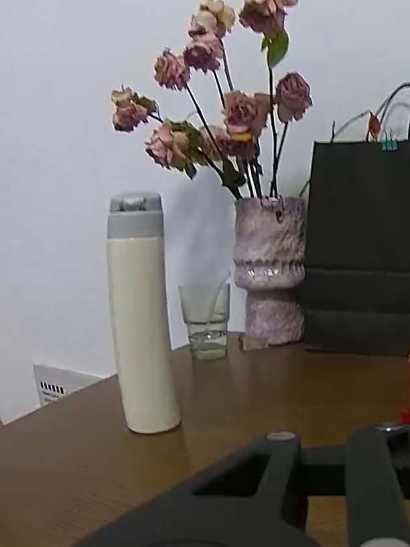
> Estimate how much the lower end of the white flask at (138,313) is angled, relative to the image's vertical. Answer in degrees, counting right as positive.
4
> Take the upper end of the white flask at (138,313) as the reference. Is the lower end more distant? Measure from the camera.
Yep.
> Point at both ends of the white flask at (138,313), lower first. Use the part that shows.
(154,433) and (136,193)
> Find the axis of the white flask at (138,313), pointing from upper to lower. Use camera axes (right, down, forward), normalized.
(0.03, 0.99, 0.10)
